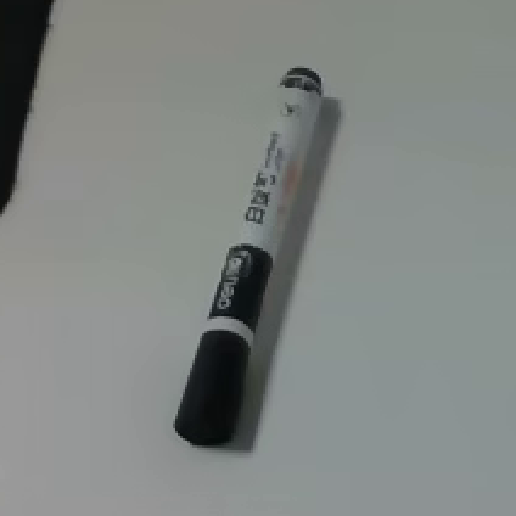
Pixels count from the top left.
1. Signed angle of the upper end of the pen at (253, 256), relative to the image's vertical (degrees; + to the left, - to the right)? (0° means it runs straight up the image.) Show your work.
Ends: upper (310, 70); lower (196, 444)
Result: -17
